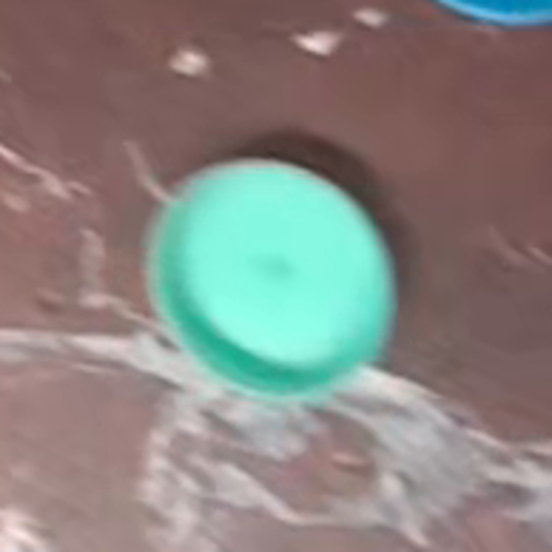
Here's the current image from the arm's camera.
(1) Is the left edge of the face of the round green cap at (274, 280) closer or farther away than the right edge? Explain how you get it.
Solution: Normal (right, down, forward): [-0.18, 0.13, -0.97]
Result: Farther away.
